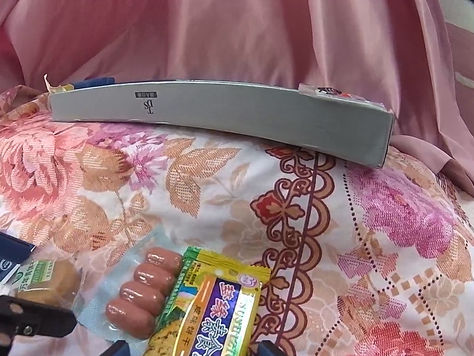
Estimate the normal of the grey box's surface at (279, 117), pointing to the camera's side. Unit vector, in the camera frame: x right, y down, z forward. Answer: (-0.45, 0.45, -0.77)
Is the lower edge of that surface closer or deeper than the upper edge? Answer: Deeper
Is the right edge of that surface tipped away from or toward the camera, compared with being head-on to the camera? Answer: Toward
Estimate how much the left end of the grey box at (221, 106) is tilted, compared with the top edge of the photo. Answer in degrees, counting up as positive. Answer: 7
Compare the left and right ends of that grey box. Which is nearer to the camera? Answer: Right
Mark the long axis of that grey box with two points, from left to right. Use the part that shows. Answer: (48, 106) and (390, 146)
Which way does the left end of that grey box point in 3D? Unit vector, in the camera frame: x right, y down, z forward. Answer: (-0.89, -0.23, 0.38)
